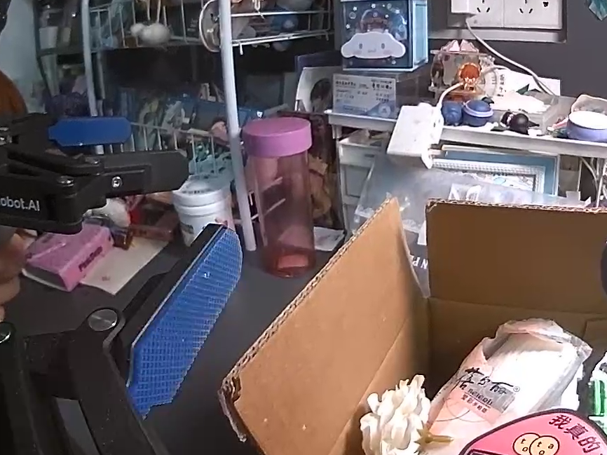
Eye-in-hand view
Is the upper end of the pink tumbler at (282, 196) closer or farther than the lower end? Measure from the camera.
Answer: Closer.
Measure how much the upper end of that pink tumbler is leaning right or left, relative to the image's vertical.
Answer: Left by 6°.
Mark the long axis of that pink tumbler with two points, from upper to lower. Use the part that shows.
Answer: (275, 117) and (292, 275)
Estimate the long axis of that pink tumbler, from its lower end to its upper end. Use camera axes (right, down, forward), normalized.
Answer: x=-0.08, y=-0.85, z=-0.52
